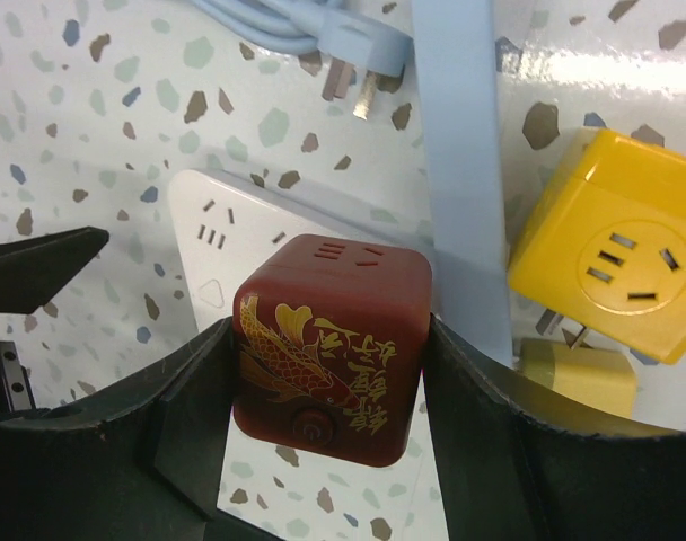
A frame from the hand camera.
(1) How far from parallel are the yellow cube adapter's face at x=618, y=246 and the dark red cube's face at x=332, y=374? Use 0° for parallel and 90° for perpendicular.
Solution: 10 degrees
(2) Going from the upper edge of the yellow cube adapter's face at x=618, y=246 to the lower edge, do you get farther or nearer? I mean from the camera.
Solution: farther
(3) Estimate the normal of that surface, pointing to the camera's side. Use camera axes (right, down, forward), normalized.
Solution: x=-0.35, y=0.29, z=-0.89
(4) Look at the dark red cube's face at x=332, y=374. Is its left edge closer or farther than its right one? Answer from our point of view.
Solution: farther
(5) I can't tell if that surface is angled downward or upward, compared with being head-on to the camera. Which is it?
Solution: down
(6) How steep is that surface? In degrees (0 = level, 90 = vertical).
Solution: 9 degrees
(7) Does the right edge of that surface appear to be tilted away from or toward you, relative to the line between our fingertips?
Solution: toward
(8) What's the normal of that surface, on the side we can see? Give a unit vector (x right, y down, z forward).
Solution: x=-0.19, y=0.29, z=-0.94
